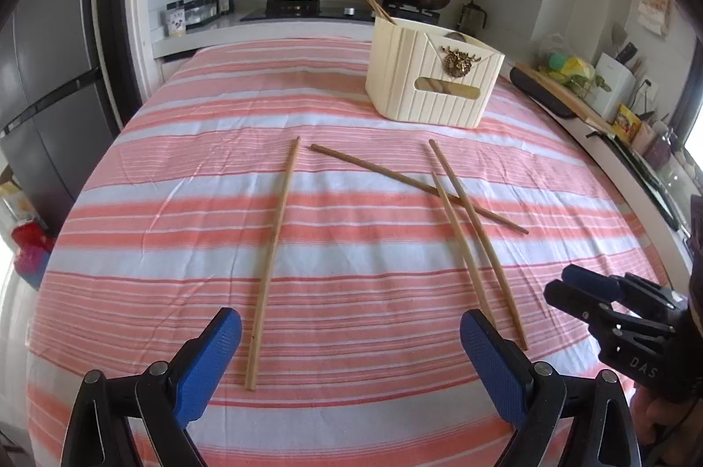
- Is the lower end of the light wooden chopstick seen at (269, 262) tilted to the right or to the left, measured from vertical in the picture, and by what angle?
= to the left by 11°
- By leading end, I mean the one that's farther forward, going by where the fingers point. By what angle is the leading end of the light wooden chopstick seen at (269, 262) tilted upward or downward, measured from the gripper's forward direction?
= upward by 37°
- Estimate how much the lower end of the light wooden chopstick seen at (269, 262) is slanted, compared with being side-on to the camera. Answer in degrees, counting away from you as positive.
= -38
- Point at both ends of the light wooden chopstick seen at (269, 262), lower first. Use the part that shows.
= (250, 390) and (299, 136)
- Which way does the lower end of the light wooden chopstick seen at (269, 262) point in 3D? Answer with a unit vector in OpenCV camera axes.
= x=-0.01, y=0.79, z=-0.61
